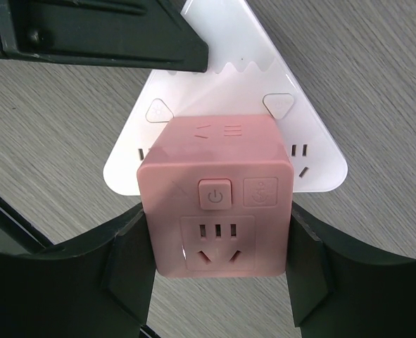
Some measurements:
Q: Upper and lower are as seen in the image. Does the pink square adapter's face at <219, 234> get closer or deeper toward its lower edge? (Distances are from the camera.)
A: deeper
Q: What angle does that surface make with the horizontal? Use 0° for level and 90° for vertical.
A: 9°
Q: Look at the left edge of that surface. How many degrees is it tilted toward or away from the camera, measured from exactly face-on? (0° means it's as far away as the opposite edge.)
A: away from the camera by 3°
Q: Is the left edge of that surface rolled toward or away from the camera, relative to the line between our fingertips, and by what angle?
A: away from the camera by 1°
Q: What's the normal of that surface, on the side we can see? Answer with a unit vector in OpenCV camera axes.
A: x=-0.08, y=0.40, z=-0.91
